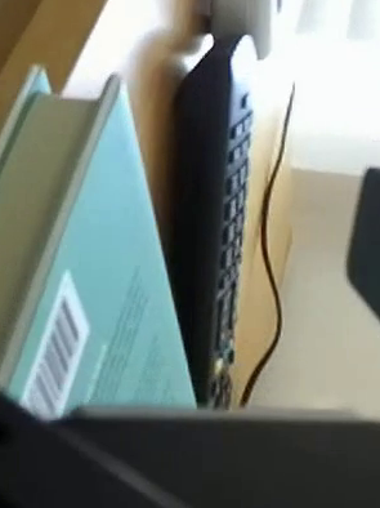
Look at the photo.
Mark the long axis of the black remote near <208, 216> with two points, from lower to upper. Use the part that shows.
<202, 406> and <214, 34>

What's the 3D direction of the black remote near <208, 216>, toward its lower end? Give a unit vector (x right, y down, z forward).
[-0.05, 0.95, 0.29]

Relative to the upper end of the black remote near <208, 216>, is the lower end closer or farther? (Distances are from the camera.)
farther

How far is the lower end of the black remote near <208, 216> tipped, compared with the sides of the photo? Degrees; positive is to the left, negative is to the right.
2

